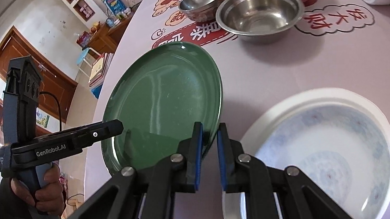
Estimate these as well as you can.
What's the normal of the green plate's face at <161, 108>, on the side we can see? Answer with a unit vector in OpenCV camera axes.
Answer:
[-0.49, -0.28, -0.83]
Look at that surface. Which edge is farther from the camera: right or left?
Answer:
Left.
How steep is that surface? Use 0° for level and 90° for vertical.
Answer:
6 degrees.
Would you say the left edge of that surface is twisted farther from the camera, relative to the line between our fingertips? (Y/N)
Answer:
Y
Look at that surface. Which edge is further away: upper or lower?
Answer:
Upper.
